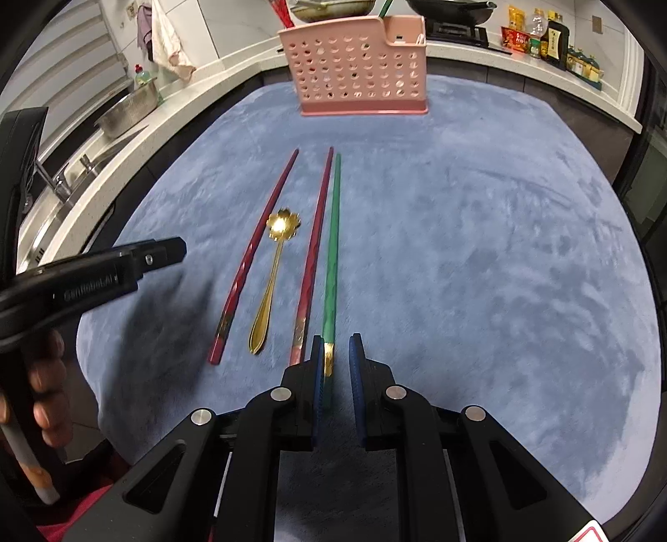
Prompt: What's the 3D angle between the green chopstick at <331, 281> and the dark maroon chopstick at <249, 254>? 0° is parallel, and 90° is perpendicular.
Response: 8 deg

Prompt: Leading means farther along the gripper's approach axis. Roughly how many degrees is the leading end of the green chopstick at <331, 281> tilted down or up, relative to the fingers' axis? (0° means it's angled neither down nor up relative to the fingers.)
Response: up by 45 deg

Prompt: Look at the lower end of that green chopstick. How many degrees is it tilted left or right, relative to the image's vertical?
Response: left by 3 deg

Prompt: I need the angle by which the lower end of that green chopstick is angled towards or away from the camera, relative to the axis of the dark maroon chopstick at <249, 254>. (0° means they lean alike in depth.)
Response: towards by 3 deg

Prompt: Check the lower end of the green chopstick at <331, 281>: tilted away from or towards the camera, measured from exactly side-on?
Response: towards

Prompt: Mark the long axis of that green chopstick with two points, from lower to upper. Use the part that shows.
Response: <326, 409> and <338, 153>

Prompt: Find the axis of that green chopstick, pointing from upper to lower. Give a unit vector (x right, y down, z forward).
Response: (-0.04, 0.85, -0.53)

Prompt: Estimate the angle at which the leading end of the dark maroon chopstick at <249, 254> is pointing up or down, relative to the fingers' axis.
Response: up by 47 deg

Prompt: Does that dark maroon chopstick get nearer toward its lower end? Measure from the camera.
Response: yes

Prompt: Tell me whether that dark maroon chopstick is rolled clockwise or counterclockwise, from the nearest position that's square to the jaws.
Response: clockwise

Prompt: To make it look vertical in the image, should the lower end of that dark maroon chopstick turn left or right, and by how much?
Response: turn it right by 22 deg

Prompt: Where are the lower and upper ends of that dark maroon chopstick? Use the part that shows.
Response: <212, 364> and <298, 148>

